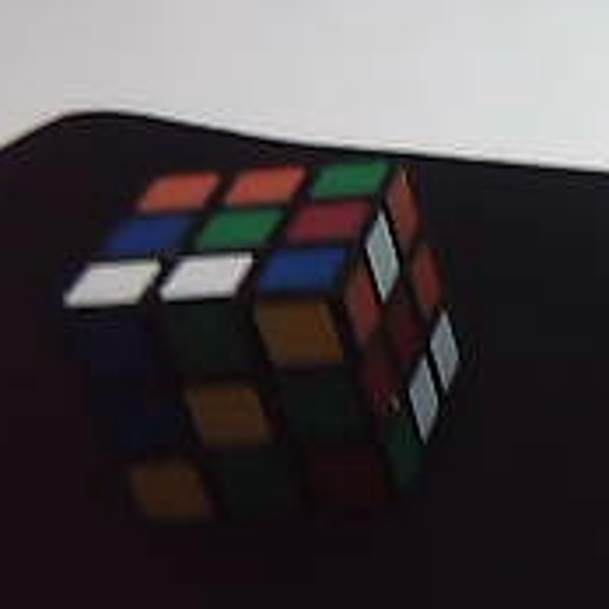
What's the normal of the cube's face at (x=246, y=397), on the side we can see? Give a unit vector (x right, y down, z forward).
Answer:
(-0.26, 0.55, -0.80)
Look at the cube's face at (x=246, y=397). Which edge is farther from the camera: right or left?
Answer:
The left edge
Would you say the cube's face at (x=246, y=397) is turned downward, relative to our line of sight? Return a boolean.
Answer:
True
